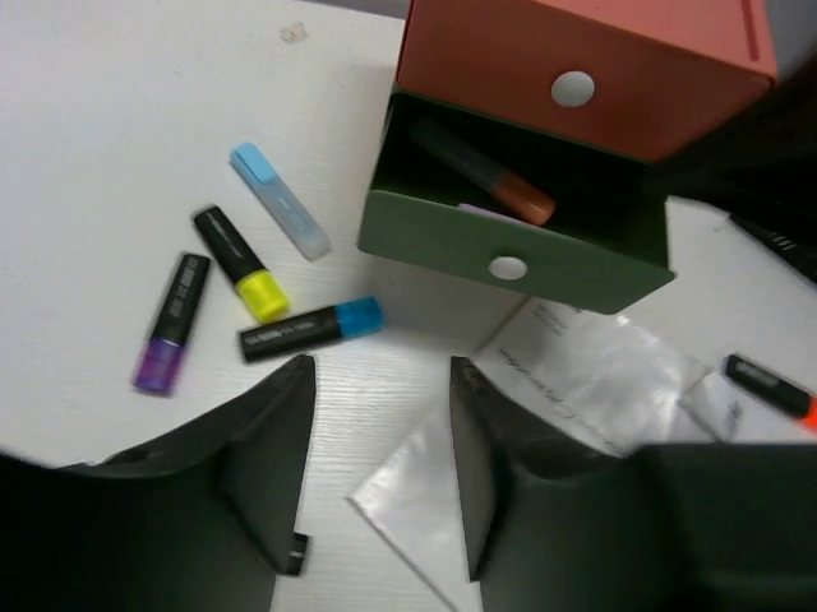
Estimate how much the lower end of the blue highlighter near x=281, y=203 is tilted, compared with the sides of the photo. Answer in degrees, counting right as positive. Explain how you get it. Ends: lower x=322, y=256; upper x=237, y=146
Result: 38
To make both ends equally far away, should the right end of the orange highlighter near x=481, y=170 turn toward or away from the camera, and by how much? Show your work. Ends: right x=550, y=216; left x=412, y=123
Axis, left to right (right, down, forward): x=0.80, y=0.59, z=-0.12
Result: Turn it away from the camera by 9°.
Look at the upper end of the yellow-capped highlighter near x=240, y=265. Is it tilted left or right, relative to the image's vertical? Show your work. Ends: upper x=202, y=209; lower x=276, y=317
Result: Left.
